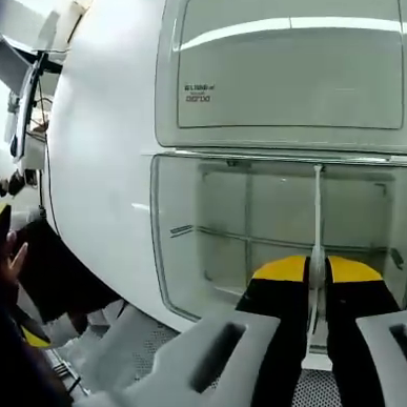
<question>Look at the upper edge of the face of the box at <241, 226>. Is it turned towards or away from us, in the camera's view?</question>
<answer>Towards.</answer>
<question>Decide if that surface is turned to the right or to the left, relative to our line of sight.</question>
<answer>Left.</answer>
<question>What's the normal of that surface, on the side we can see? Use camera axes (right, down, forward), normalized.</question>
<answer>(-0.58, 0.11, -0.81)</answer>
